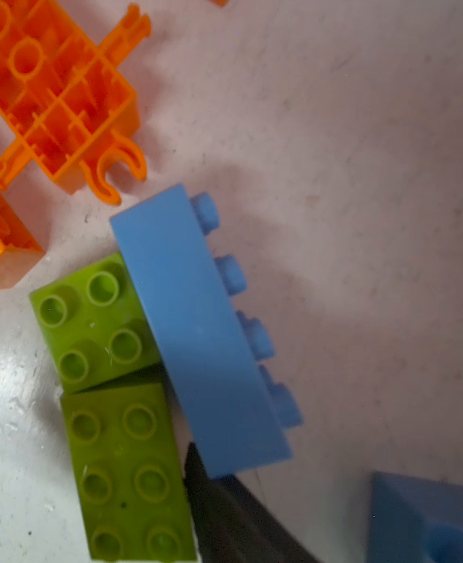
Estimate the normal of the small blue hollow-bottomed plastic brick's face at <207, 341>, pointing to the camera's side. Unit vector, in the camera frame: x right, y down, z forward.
(0.20, 0.03, -0.98)

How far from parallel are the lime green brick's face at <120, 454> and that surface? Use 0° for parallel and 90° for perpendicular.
2°

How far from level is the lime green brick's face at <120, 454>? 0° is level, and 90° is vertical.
3°

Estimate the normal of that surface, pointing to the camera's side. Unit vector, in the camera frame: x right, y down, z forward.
(0.22, 0.00, -0.98)

